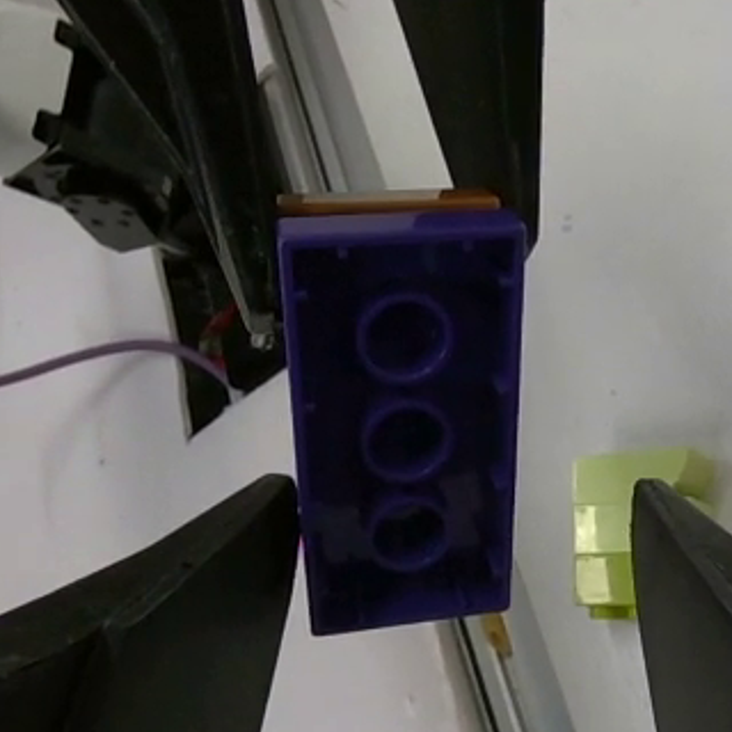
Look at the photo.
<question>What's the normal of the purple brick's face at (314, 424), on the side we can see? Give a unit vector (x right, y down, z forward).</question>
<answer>(0.04, 0.42, -0.91)</answer>
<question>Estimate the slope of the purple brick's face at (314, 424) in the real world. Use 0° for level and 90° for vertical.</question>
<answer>58 deg.</answer>
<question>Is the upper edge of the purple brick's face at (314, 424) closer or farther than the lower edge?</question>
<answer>Closer.</answer>
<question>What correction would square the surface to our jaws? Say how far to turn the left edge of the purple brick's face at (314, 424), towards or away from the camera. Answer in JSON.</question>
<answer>{"turn": "away", "degrees": 10}</answer>
